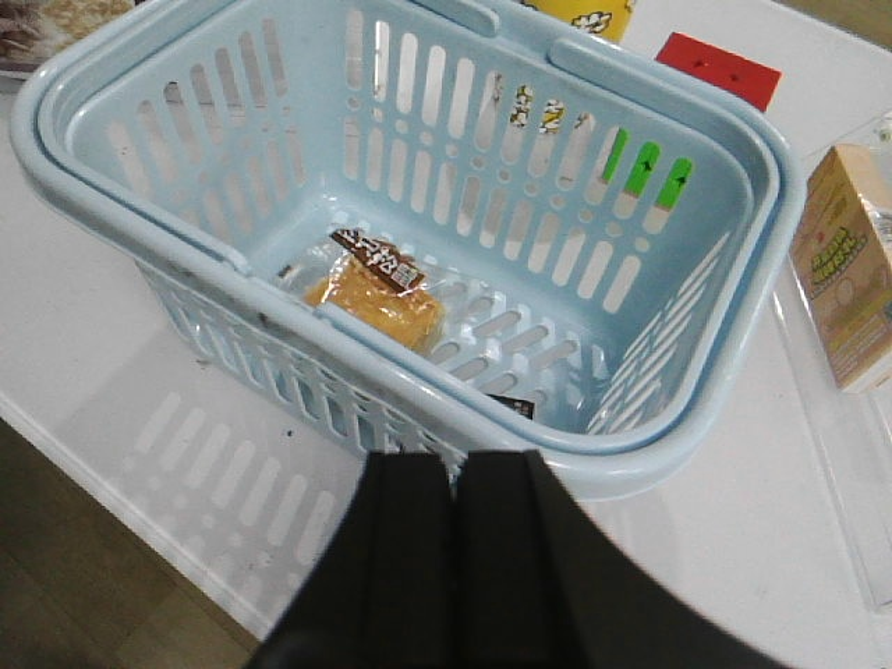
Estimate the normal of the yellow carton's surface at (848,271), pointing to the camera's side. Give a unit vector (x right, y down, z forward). (-0.99, -0.05, -0.10)
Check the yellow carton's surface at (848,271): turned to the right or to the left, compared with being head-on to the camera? To the left
